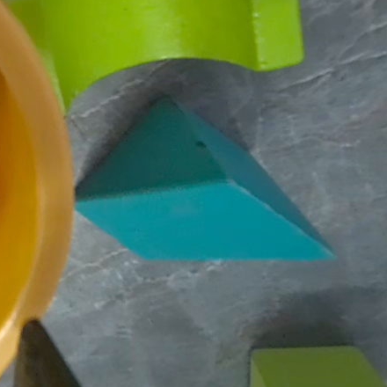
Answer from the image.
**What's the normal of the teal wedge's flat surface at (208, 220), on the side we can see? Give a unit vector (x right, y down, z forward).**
(-0.26, 0.85, -0.46)

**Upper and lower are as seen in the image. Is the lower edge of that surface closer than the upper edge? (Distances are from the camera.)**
No.

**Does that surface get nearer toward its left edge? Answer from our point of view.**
No.

